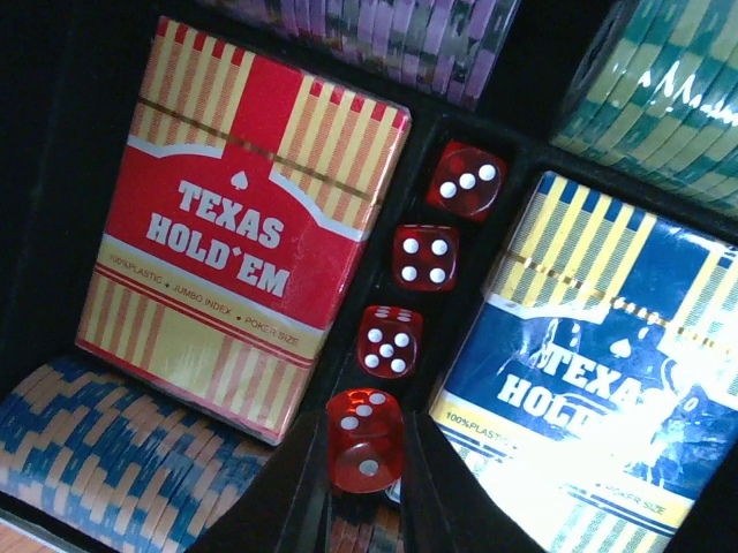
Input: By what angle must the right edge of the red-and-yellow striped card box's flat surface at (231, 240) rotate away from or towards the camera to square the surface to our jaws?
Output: Turn it away from the camera by 9°
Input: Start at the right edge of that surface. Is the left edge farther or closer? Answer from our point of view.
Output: Farther
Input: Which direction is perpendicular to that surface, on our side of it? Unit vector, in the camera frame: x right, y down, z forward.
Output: x=-0.16, y=0.16, z=-0.97
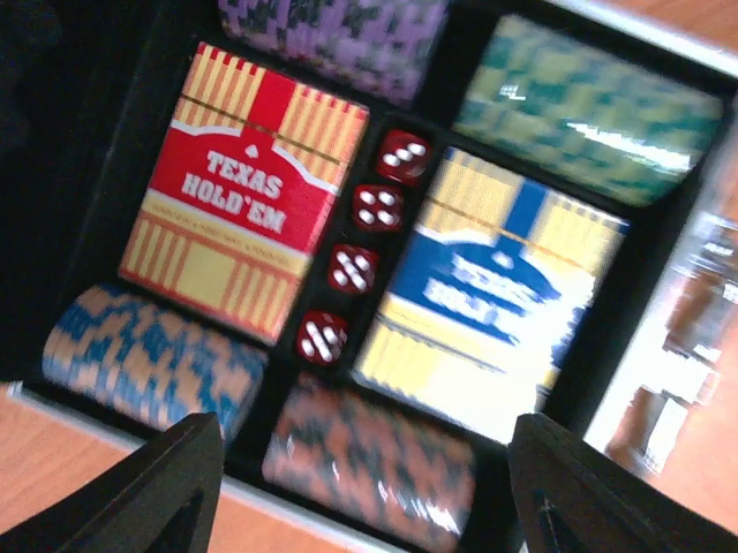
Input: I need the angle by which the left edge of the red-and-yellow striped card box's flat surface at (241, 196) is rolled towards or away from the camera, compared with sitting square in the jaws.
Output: Away by 3°
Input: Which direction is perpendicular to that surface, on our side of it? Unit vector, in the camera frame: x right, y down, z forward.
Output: x=-0.06, y=0.08, z=-1.00
